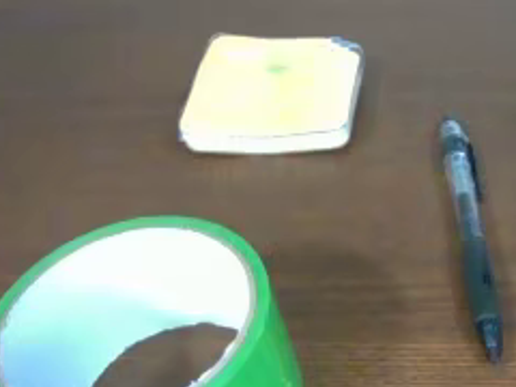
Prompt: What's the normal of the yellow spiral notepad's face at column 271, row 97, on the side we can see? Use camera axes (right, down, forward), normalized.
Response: (-0.24, -0.74, -0.63)

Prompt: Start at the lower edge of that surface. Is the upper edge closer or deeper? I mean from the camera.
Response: deeper

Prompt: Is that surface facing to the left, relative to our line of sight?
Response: yes

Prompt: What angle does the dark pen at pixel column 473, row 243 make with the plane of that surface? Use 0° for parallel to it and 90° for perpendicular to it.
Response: 2 degrees

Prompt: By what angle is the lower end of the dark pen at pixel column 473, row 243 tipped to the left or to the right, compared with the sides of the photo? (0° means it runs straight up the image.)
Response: right by 10 degrees

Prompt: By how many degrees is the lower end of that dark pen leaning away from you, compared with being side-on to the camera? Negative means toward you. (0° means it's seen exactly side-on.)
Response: -48

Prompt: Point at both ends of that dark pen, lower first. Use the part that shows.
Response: column 493, row 362 and column 452, row 117

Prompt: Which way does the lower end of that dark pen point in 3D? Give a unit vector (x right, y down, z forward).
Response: (-0.08, 0.63, -0.78)

